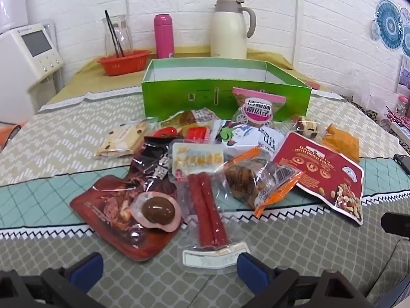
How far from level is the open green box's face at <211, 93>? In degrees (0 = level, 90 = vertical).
90 deg

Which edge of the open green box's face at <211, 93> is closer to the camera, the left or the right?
left

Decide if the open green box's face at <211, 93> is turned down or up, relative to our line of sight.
down

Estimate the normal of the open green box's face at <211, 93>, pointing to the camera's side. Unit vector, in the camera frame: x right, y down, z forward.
x=0.11, y=0.56, z=-0.82

